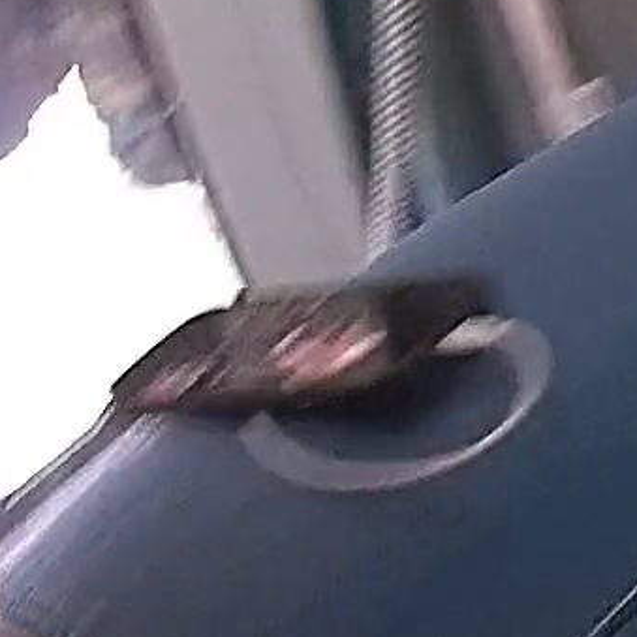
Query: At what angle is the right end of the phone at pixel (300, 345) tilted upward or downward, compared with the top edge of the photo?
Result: upward by 11°
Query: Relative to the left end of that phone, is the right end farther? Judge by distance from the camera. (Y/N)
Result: N
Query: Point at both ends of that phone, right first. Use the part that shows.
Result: (492, 310) and (111, 387)
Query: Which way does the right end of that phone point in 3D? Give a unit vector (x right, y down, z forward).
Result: [0.83, -0.13, -0.54]
